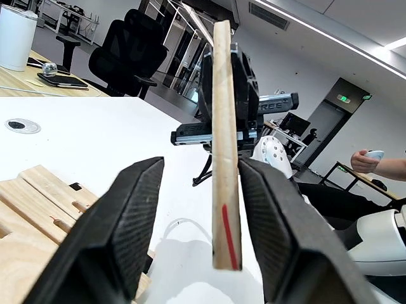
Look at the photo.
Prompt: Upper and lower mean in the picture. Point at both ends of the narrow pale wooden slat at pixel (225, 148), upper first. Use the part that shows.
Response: (222, 20) and (227, 269)

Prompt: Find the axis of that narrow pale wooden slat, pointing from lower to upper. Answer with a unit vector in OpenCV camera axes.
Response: (0.03, -0.90, 0.43)

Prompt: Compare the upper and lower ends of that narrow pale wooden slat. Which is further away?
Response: upper

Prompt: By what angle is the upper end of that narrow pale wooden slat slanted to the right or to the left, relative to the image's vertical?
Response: 1° left

